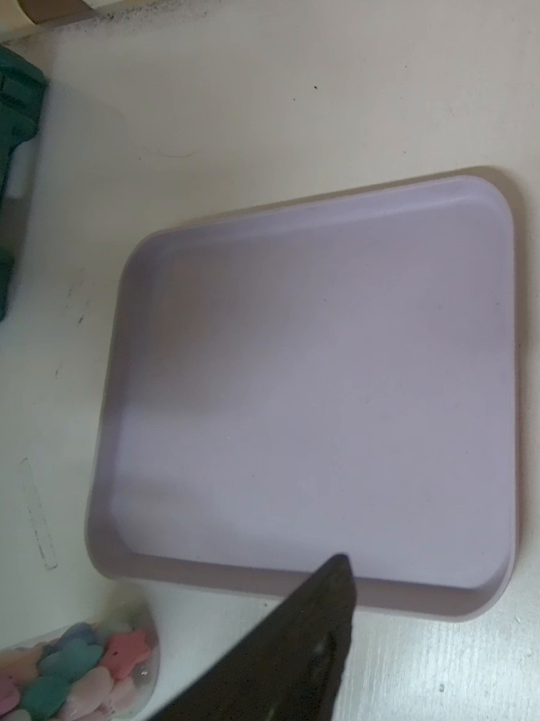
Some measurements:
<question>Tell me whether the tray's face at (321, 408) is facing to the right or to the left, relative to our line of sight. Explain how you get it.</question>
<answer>Normal (right, down, forward): (-0.74, -0.13, -0.66)
Result: to the left</answer>
